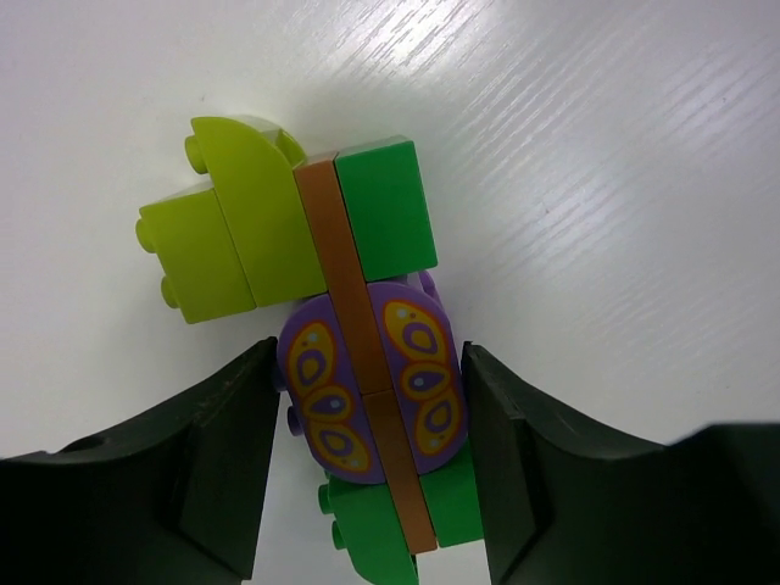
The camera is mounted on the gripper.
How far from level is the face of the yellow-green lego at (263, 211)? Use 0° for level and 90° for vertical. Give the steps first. Normal (right, down, forward): (0.05, 0.31, -0.95)
Up: (0.02, 0.35, -0.94)
Result: 3°
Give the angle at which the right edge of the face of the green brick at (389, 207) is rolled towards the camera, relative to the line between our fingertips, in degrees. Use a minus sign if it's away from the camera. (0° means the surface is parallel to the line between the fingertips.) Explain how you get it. Normal (right, down, forward): (0.09, 0.30, -0.95)
Line between the fingertips: (1.00, -0.01, -0.01)
Result: -5
